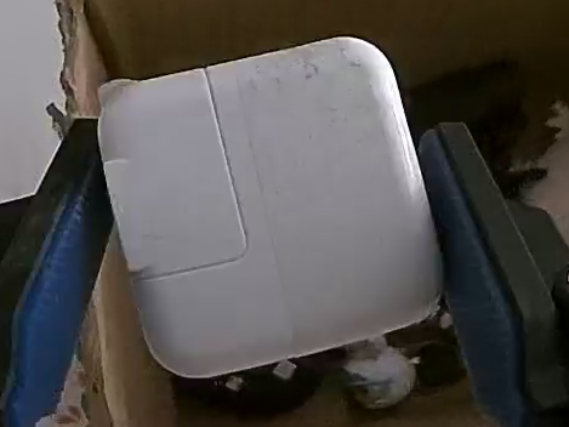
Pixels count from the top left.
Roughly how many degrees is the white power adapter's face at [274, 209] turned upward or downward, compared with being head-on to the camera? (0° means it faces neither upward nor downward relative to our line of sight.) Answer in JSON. {"direction": "none", "degrees": 0}
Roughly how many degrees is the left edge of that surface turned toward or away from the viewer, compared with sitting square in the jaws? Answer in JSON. {"direction": "none", "degrees": 0}
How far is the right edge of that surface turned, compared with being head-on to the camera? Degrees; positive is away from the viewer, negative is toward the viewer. 2
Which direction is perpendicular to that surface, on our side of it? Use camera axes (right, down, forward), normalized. x=0.04, y=0.01, z=-1.00
